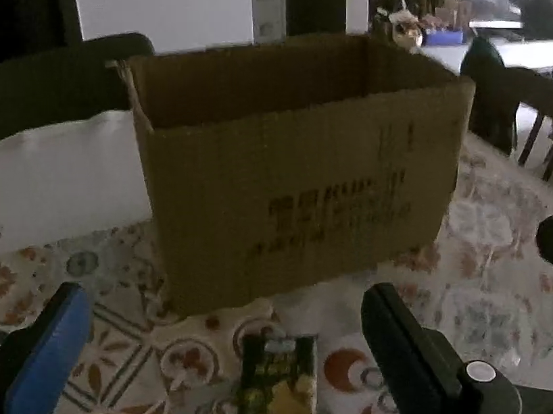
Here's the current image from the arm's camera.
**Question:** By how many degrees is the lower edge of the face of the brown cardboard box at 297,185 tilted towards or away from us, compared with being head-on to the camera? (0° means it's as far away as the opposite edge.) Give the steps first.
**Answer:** Normal (right, down, forward): x=0.36, y=0.59, z=-0.73
Result: 37° away

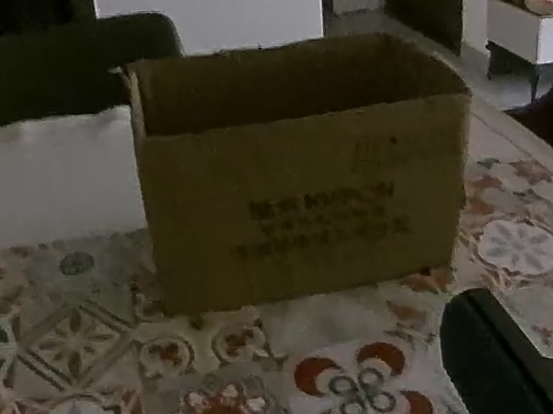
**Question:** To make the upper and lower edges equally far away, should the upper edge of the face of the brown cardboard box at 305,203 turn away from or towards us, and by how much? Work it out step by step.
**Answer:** Normal (right, down, forward): x=0.20, y=0.55, z=-0.81
Result: Turn it 34° away from us

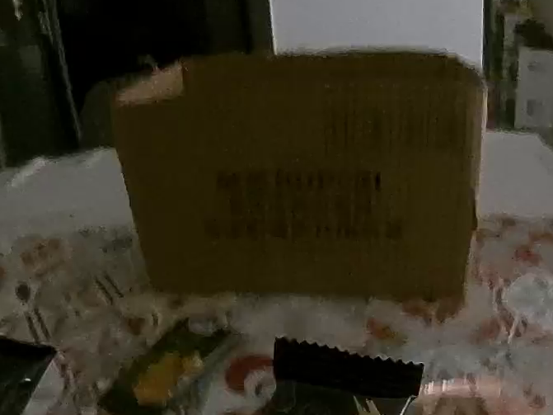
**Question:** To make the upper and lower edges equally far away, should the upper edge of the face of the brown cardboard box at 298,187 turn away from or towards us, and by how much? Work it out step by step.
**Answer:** Normal (right, down, forward): x=-0.17, y=0.45, z=-0.88
Result: Turn it 25° away from us

